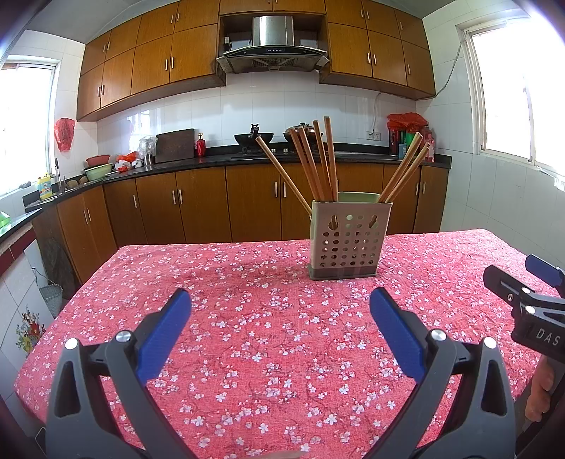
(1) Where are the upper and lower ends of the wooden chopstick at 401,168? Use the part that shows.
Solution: 421,133 and 380,203
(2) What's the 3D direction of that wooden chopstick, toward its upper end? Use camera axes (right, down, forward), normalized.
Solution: x=0.30, y=-0.71, z=-0.63
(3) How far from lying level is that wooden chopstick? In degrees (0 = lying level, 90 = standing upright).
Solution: 64 degrees.
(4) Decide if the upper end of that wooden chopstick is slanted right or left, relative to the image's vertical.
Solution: Right.
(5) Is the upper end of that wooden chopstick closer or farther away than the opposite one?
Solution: Closer.
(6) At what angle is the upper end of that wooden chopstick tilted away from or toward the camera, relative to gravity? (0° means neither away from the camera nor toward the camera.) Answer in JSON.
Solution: {"direction": "toward", "degrees": 7}
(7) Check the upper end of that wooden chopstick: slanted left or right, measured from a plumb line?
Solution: Right.
